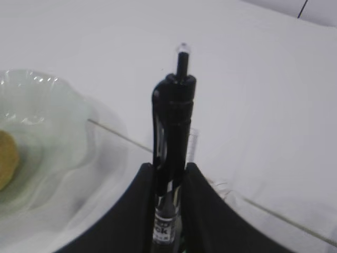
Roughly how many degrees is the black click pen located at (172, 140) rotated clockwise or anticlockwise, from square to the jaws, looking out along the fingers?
clockwise by 4 degrees
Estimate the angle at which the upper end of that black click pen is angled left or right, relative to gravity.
left by 3 degrees
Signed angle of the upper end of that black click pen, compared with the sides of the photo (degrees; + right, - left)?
5
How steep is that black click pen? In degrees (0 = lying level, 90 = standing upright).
69 degrees
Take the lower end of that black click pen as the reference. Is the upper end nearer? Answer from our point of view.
yes
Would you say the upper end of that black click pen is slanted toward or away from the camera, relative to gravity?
away
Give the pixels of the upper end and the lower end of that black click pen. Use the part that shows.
(180, 43) and (163, 245)
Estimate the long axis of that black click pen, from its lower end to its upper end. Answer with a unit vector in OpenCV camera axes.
[0.07, -0.89, -0.45]
